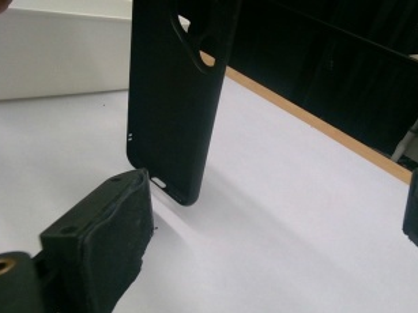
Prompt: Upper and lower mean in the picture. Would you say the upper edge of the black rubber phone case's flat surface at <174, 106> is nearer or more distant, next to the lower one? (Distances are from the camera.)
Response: nearer

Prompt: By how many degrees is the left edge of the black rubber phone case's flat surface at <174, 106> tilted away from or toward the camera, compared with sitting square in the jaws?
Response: away by 36°

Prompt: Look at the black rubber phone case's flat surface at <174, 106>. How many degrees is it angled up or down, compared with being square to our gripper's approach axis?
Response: down by 3°

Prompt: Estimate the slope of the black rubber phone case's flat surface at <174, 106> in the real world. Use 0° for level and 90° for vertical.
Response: 88°

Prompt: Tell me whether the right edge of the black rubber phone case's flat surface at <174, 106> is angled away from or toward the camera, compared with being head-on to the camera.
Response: toward

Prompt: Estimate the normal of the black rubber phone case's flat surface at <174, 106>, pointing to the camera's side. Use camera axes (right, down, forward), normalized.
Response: x=-0.68, y=0.27, z=-0.68

